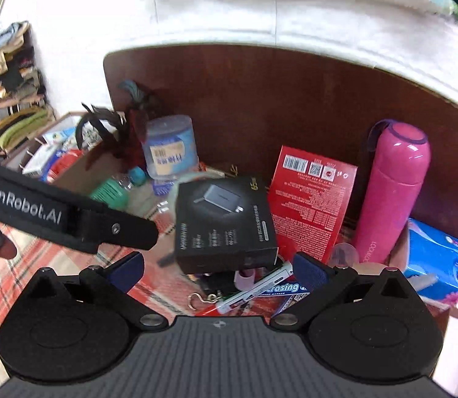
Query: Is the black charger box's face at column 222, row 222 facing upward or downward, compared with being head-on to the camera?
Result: Up
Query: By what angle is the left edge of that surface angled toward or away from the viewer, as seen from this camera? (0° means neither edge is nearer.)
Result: 7° away
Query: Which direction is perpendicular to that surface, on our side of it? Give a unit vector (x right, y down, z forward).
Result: (-0.08, -0.63, -0.77)
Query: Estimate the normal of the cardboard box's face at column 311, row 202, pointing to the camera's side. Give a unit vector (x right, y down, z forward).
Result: (-0.41, -0.03, -0.91)
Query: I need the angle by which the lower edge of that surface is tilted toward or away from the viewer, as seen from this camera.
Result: 1° toward
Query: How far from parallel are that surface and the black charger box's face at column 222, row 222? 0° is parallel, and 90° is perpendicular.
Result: 41°
